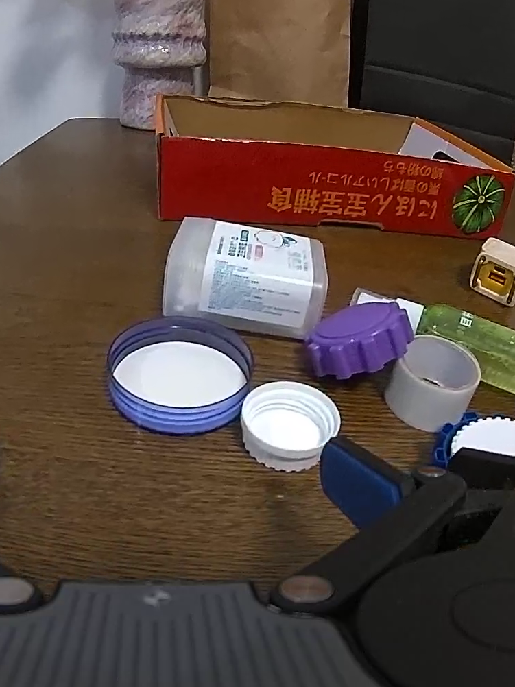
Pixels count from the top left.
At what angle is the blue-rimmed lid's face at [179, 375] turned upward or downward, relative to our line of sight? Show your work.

Normal (right, down, forward): (0.08, -0.81, -0.58)
Result: 51 degrees upward

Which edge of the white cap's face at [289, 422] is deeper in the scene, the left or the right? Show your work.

Normal (right, down, forward): (0.12, -0.74, -0.67)
Result: the right edge

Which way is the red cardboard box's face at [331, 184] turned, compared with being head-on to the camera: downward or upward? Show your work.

Normal (right, down, forward): (0.15, 0.64, -0.76)
Result: downward

